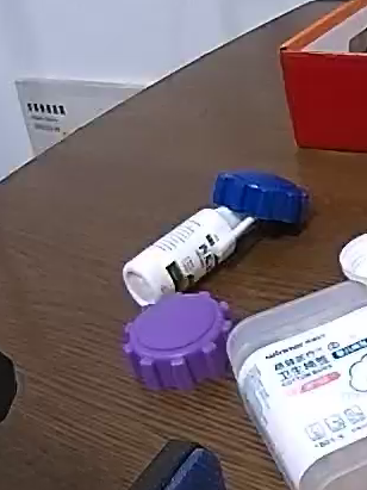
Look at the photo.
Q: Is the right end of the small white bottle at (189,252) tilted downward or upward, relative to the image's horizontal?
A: Up.
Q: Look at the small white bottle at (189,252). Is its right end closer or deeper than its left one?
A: Deeper.
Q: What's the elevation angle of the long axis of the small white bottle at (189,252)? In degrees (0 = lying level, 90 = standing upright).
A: 0 degrees.
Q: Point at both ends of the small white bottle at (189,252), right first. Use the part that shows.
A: (249,210) and (129,294)
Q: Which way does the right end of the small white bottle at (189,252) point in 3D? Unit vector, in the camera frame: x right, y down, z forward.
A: (0.75, -0.49, 0.45)
